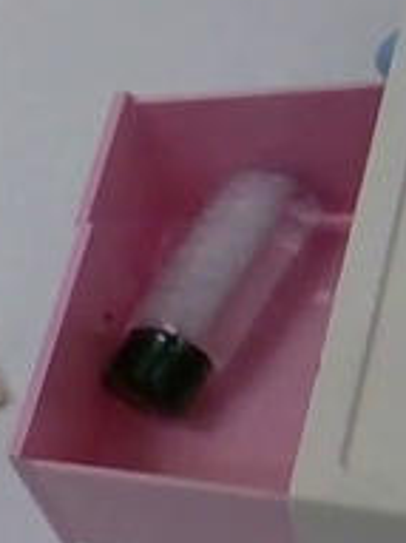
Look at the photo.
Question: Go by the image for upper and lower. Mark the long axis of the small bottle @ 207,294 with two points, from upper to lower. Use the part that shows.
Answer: 287,176 and 133,403

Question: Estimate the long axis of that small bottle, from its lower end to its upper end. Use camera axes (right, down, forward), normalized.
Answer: (0.43, -0.75, 0.50)

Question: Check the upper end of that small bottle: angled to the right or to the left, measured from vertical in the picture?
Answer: to the right

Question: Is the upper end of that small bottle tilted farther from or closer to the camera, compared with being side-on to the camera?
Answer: farther from the camera

